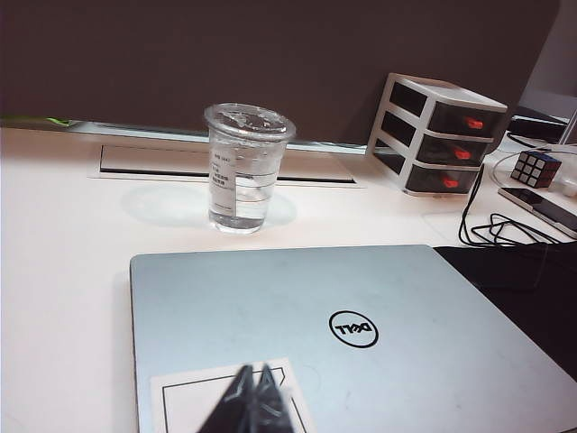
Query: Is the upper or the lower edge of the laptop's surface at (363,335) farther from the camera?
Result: The upper edge.
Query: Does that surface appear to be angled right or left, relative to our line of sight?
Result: Right.
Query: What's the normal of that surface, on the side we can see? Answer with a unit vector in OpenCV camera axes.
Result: [0.20, -0.86, -0.46]
